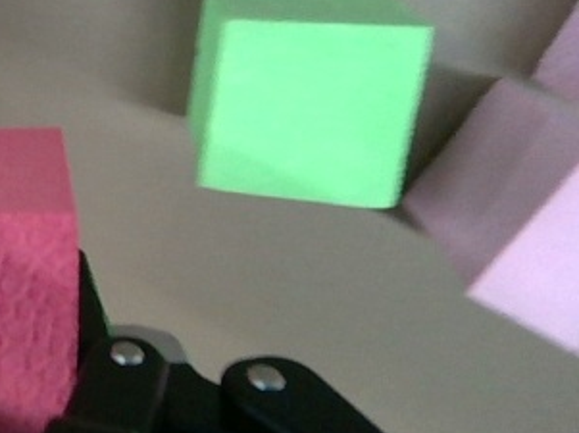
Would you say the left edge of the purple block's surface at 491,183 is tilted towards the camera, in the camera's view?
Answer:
nope
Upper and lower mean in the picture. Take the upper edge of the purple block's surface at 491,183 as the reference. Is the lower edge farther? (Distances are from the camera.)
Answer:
nope
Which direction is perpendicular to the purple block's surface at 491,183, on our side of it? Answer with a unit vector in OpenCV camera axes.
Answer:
[-0.82, -0.38, -0.42]
